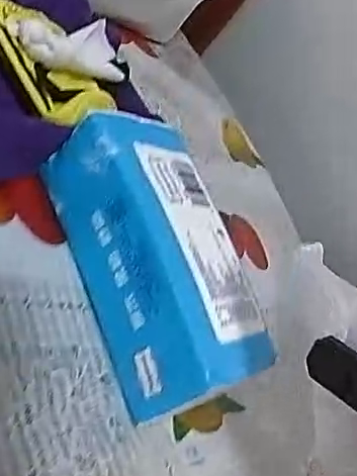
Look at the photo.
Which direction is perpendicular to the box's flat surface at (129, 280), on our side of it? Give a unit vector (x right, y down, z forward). (-0.57, 0.04, -0.82)
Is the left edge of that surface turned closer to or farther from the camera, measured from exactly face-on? farther
